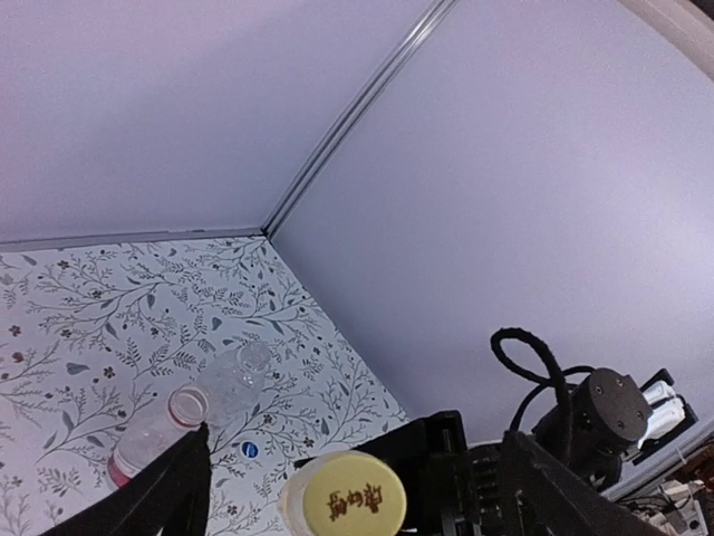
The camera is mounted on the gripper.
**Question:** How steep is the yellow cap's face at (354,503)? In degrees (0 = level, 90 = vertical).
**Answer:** 37°.

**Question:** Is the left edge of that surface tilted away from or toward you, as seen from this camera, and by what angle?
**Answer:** Toward by 5°.

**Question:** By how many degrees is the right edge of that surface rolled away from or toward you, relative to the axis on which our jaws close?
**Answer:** Away by 5°.

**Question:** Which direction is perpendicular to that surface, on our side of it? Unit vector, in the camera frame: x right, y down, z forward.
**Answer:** (0.08, -0.63, -0.77)

